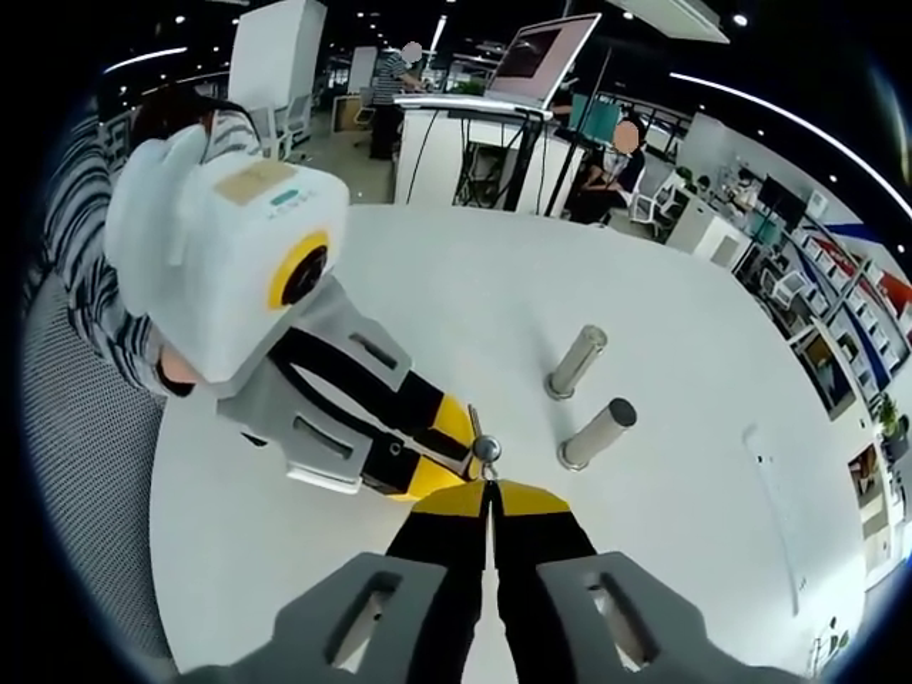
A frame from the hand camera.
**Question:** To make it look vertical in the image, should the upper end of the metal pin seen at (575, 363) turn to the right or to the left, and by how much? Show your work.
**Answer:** Ends: upper (599, 328); lower (550, 397)
Result: turn it 36° to the left

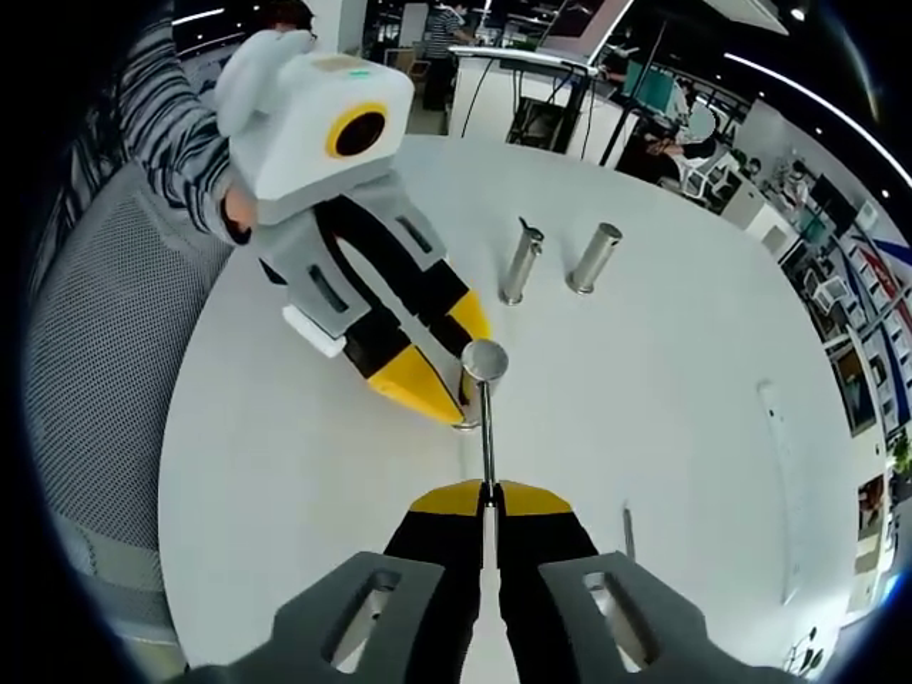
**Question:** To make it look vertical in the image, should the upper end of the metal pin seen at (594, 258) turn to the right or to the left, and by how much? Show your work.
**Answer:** Ends: upper (613, 225); lower (575, 291)
Result: turn it 29° to the left

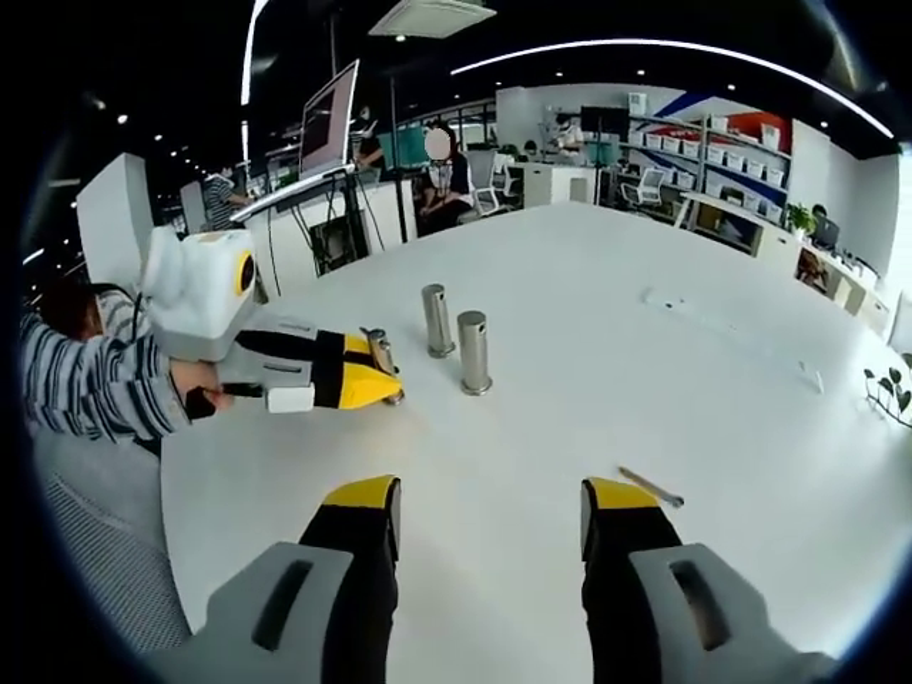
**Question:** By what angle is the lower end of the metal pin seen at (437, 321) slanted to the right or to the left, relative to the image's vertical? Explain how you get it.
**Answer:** Ends: lower (442, 358); upper (432, 284)
Result: 8° to the right

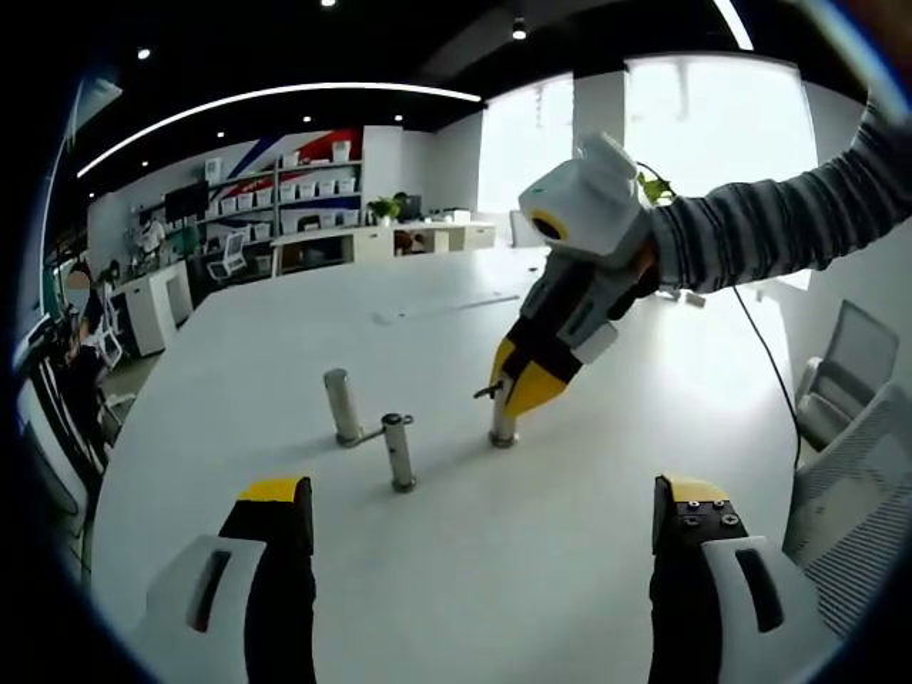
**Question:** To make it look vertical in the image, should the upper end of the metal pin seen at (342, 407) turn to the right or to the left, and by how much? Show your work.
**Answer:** Ends: upper (333, 369); lower (353, 445)
Result: turn it 15° to the right

